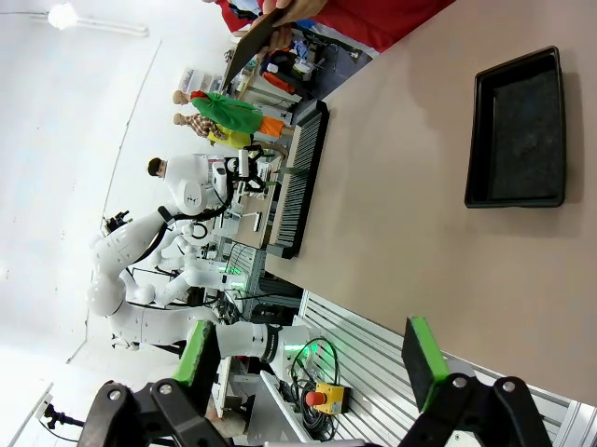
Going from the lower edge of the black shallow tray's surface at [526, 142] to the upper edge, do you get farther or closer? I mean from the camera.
farther
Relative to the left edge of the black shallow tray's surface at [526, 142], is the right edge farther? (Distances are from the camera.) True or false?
false
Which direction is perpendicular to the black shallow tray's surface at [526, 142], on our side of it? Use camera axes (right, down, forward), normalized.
x=-0.92, y=-0.23, z=-0.31
